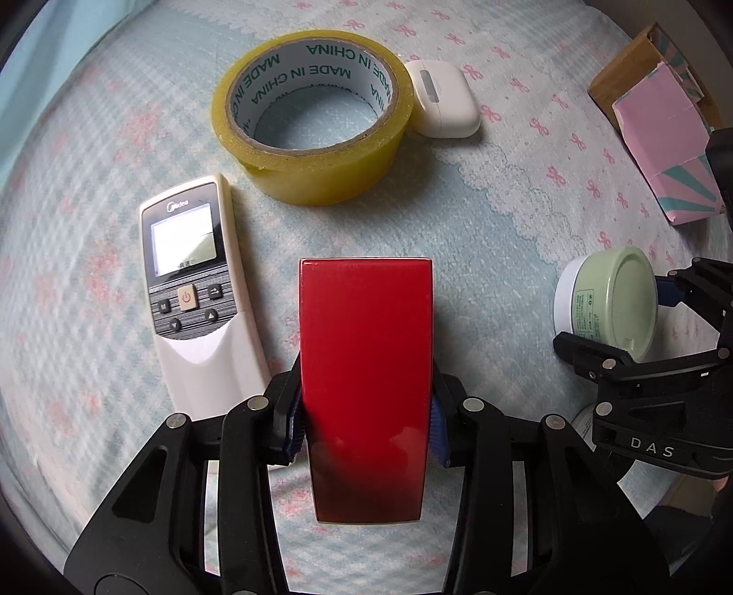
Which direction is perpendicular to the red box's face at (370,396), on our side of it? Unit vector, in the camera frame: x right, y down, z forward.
x=0.02, y=-0.01, z=-1.00
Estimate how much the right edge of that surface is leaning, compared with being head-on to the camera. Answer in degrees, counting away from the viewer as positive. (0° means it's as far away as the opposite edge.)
2
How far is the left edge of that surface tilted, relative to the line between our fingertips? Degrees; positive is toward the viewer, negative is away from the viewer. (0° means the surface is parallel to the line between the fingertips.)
0
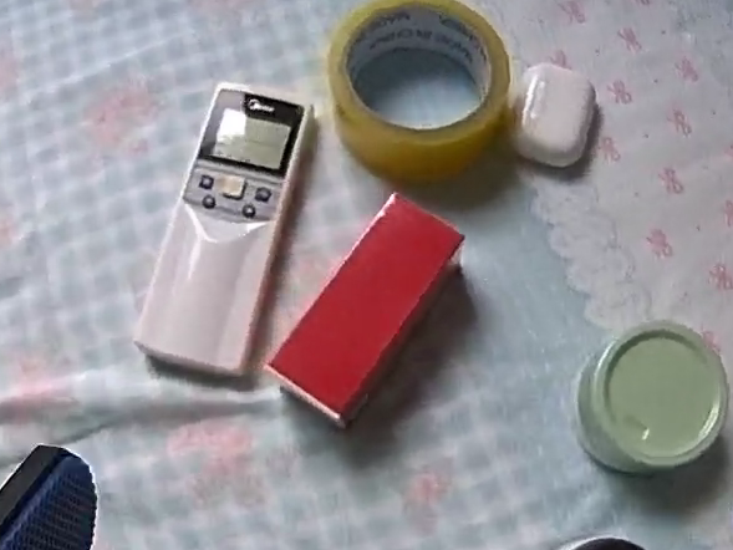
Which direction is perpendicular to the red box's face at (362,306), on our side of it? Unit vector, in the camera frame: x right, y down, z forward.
x=-0.03, y=-0.30, z=-0.95
